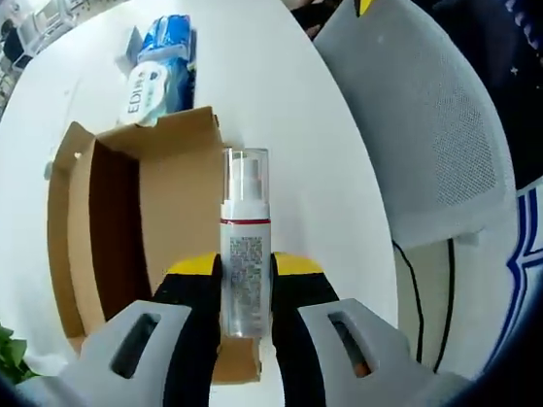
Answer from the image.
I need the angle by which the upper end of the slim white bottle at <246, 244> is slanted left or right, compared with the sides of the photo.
1° left
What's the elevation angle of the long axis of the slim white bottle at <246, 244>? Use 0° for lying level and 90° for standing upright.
7°
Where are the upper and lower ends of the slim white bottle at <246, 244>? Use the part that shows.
<244, 148> and <248, 337>
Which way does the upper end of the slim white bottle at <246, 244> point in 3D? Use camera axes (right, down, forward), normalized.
[-0.04, -1.00, 0.03]
